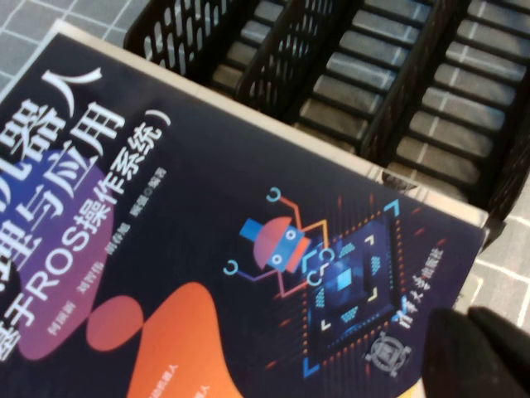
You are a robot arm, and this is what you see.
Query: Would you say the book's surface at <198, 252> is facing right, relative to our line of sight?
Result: nope
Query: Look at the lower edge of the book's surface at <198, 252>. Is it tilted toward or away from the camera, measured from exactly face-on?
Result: toward
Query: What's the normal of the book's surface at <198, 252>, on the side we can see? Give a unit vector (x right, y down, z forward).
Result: [-0.12, -0.37, -0.92]
